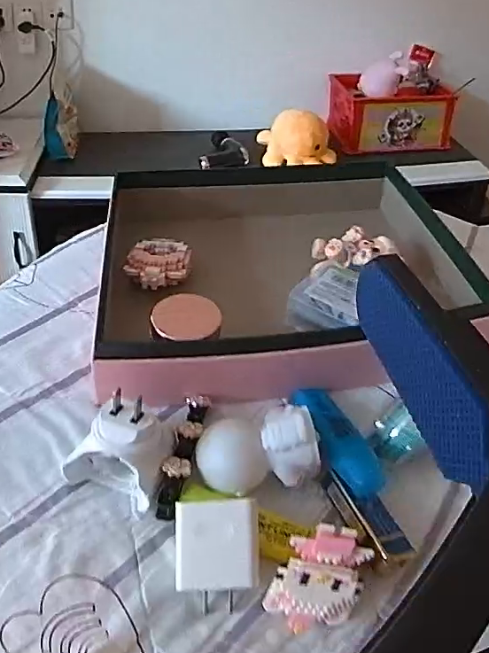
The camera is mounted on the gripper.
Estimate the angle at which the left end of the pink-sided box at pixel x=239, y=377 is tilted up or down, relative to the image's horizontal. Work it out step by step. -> Ends: left x=92, y=382; right x=385, y=359
Result: 4° down.
